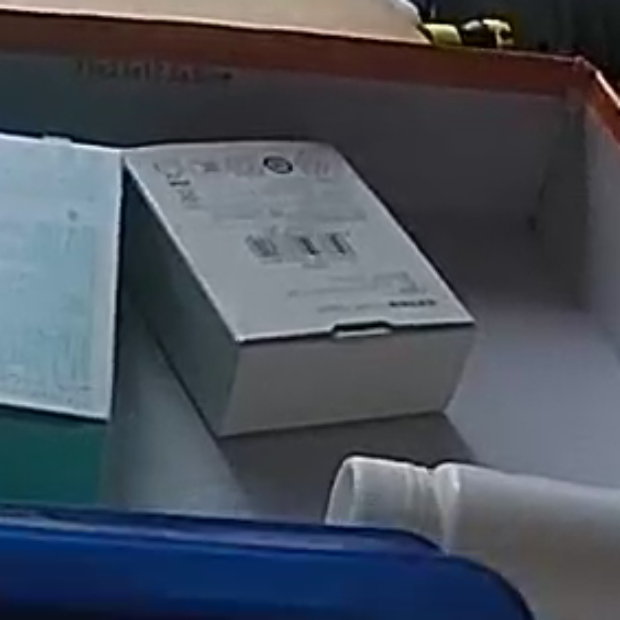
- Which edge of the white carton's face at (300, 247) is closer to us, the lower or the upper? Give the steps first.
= Normal (right, down, forward): [0.24, -0.79, -0.56]
Result: The lower edge.
